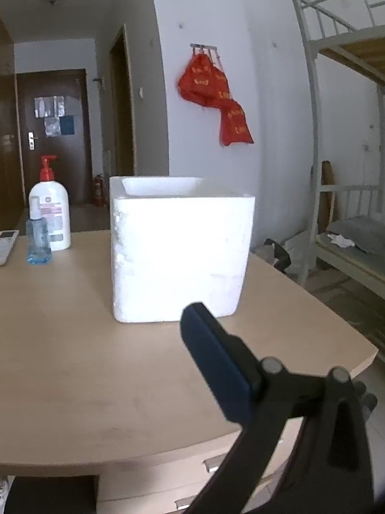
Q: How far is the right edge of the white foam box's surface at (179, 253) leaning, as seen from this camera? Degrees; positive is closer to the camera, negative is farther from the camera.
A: -14
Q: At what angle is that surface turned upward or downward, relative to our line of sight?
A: 23 degrees downward
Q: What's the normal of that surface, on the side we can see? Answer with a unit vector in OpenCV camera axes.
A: (0.26, 0.39, -0.88)
